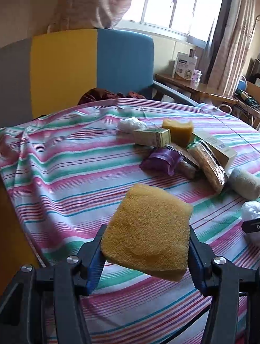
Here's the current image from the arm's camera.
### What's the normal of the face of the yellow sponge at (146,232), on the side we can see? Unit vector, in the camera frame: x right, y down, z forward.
[-0.07, -0.73, -0.68]

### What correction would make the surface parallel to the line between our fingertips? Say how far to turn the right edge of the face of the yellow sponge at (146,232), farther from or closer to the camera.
turn it 1 degree farther from the camera

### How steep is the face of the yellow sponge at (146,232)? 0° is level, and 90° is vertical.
10 degrees

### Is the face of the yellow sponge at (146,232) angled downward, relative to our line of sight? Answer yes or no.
no

